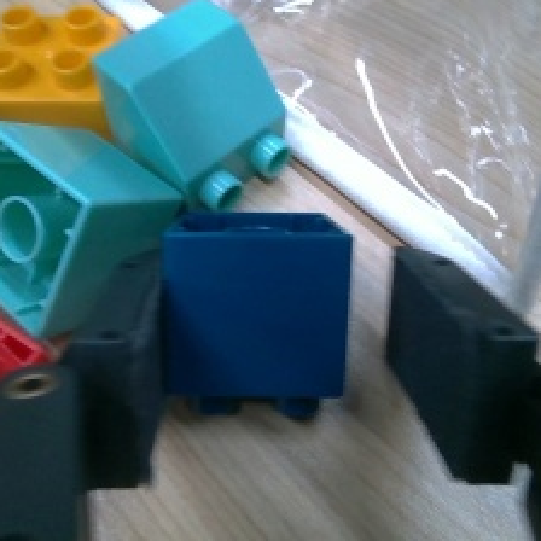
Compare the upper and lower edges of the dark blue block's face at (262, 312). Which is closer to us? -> The upper edge
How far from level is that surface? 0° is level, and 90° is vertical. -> 41 deg
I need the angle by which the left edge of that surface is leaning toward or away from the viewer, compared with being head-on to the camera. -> 1 deg away from the viewer
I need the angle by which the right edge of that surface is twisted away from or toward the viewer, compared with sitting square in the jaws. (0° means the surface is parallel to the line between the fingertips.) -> 4 deg toward the viewer
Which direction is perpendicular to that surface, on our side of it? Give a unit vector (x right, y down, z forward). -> x=0.00, y=0.22, z=-0.98
